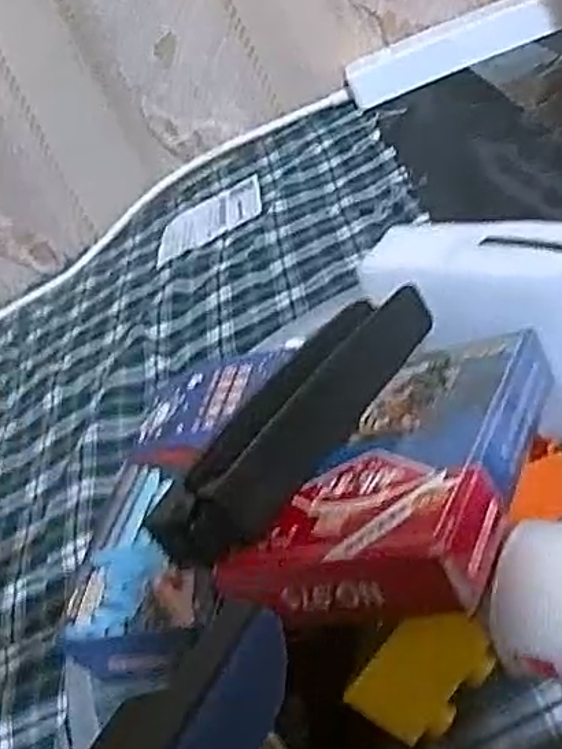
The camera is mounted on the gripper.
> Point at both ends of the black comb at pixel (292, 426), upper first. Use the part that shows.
(417, 290) and (171, 564)
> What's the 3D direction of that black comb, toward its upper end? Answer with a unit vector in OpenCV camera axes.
x=0.57, y=-0.57, z=0.59
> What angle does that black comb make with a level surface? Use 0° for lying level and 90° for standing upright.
9 degrees
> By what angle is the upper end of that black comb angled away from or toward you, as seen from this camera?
away by 36 degrees
